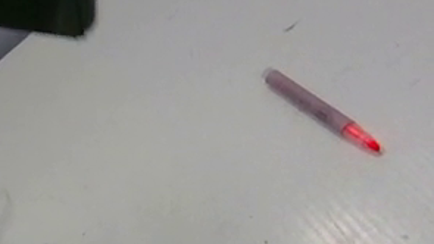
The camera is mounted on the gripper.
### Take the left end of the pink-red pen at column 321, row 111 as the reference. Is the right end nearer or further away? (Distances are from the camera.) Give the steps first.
Ends: right column 382, row 151; left column 263, row 73
Axis, left to right (right, down, forward): [0.60, 0.52, -0.60]
Result: Nearer

